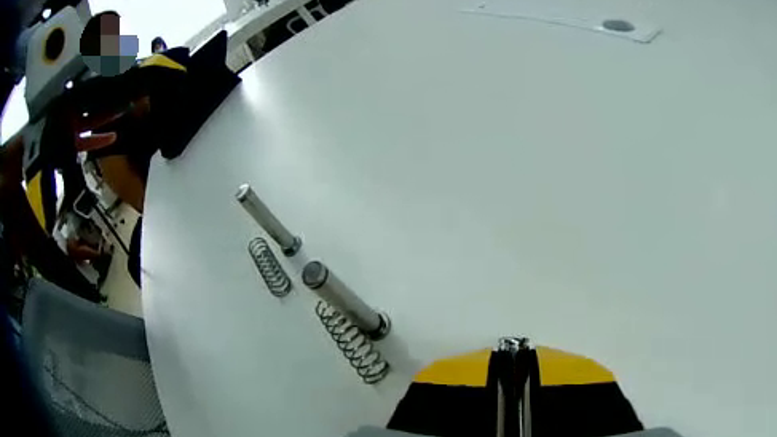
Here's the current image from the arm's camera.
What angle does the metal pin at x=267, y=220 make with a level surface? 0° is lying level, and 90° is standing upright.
89°

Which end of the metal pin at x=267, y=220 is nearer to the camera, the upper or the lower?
upper

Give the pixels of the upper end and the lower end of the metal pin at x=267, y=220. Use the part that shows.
x=239, y=188 and x=296, y=251

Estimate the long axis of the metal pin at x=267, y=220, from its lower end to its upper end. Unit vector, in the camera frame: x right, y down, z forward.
x=-0.38, y=-0.59, z=-0.71

